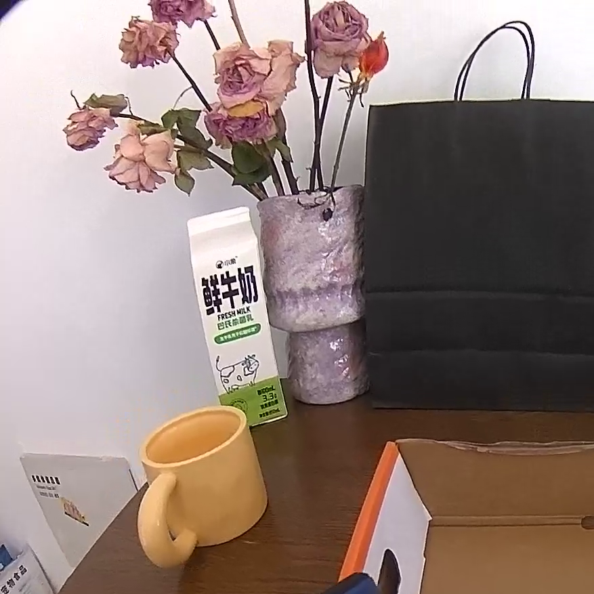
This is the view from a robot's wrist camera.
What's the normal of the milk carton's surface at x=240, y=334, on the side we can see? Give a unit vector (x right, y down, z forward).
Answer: [0.23, 0.13, -0.96]
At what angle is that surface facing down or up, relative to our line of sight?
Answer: 11° down
